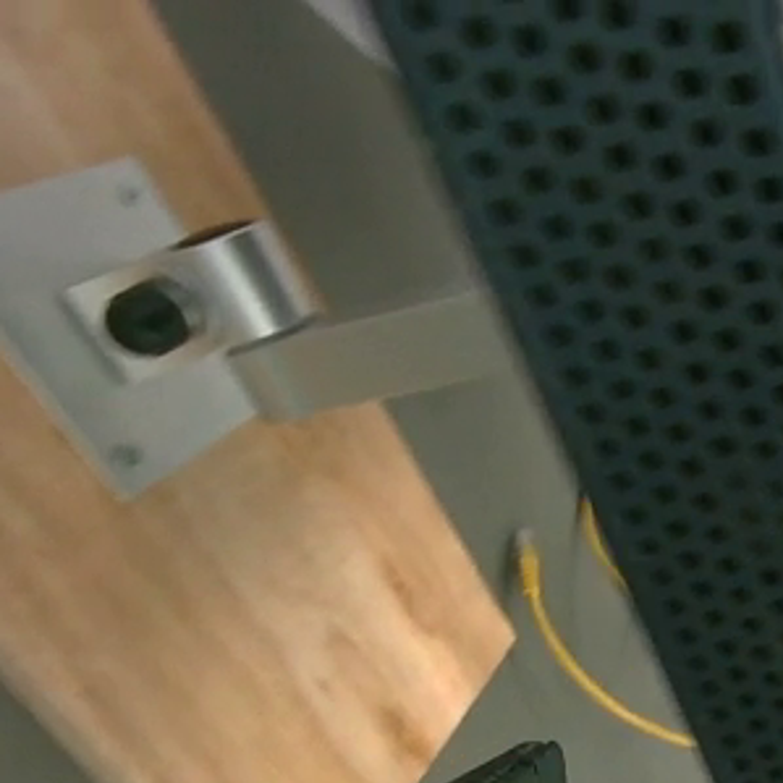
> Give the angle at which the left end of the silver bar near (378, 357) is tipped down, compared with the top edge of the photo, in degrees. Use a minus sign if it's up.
13
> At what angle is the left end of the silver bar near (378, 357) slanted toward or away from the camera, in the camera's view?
35 degrees away from the camera
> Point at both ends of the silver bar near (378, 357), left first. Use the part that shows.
(242, 389) and (504, 328)
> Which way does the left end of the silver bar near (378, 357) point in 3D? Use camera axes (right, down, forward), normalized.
(-0.80, 0.22, 0.56)
